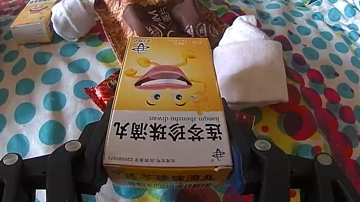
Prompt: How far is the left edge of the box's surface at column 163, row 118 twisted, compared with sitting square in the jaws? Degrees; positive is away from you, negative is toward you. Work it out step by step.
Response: Normal (right, down, forward): [0.03, -0.61, -0.79]
Line between the fingertips: [1.00, 0.00, 0.06]
Result: 1

